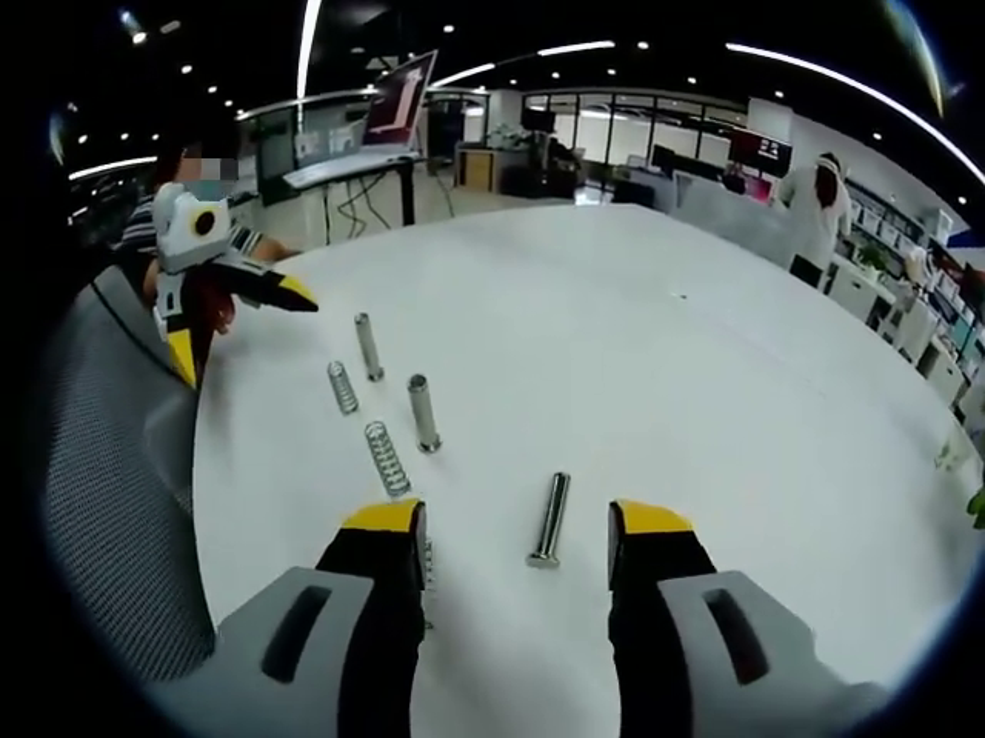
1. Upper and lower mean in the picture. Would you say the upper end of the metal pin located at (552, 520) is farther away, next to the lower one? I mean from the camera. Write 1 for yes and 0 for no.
1
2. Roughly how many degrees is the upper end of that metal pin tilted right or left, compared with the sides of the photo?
Right by 12 degrees.
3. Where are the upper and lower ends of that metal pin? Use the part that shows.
(562, 472) and (541, 567)
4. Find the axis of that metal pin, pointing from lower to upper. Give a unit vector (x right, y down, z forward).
[0.29, -0.60, 0.75]
